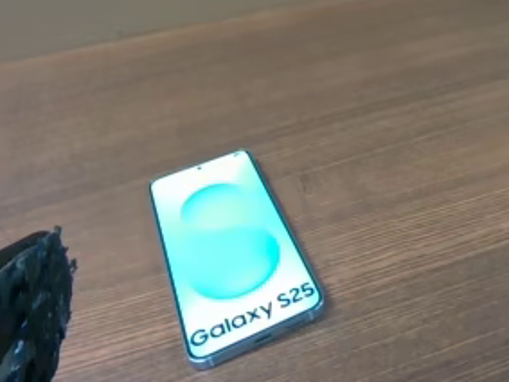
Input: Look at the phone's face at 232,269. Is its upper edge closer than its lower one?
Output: no
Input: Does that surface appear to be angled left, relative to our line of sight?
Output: yes
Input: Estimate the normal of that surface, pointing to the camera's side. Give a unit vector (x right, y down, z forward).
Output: [-0.20, -0.74, -0.64]
